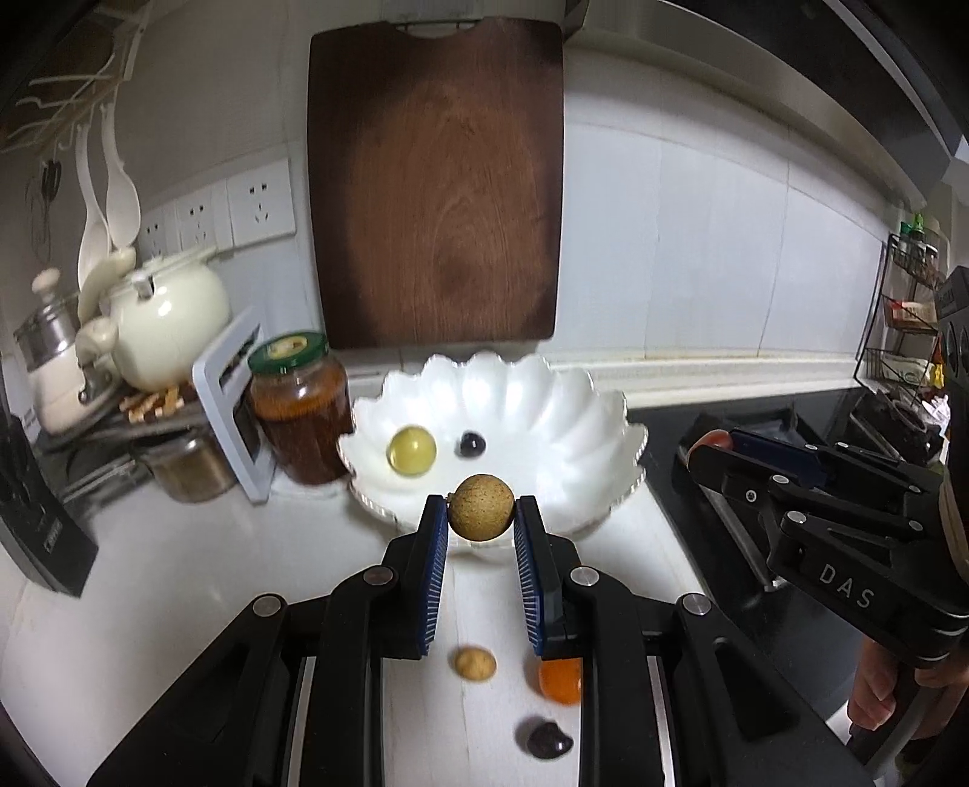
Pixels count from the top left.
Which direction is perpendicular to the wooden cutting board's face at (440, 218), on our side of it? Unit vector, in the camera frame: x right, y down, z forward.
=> (0.10, 0.50, -0.86)
